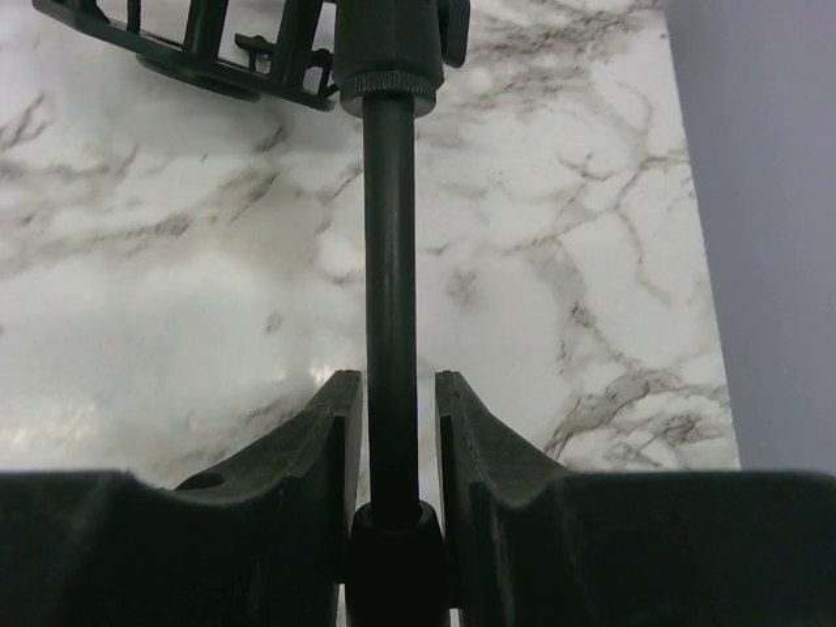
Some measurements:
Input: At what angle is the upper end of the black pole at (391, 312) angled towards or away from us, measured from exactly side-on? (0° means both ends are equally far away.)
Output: towards by 1 degree
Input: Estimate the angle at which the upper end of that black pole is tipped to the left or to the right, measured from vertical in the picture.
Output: left by 2 degrees
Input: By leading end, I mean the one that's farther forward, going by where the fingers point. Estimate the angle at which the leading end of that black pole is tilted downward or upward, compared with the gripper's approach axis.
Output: up by 42 degrees
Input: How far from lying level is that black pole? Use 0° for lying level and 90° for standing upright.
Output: 7 degrees
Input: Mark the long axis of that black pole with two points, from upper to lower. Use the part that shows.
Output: (386, 94) and (398, 529)
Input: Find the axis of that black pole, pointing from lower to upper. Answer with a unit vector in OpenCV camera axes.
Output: (-0.03, -1.00, -0.02)
